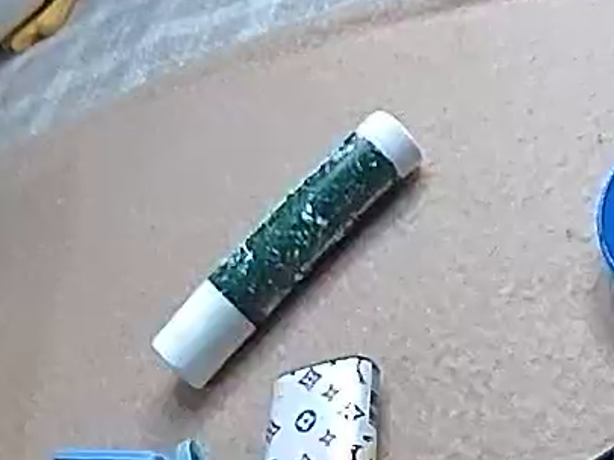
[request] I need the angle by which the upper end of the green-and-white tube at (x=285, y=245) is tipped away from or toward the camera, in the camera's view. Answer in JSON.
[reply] {"direction": "away", "degrees": 4}
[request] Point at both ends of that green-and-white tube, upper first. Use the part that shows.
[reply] (x=406, y=128) and (x=173, y=369)
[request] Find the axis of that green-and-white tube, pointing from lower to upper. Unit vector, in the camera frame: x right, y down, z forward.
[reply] x=0.70, y=-0.70, z=0.10
